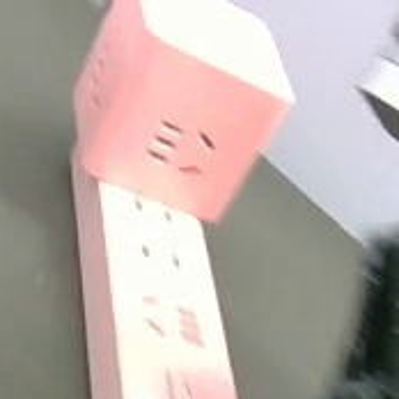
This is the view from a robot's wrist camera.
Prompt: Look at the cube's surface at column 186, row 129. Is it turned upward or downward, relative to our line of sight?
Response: Downward

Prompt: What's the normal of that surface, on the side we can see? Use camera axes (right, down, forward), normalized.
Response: x=0.12, y=0.58, z=-0.80

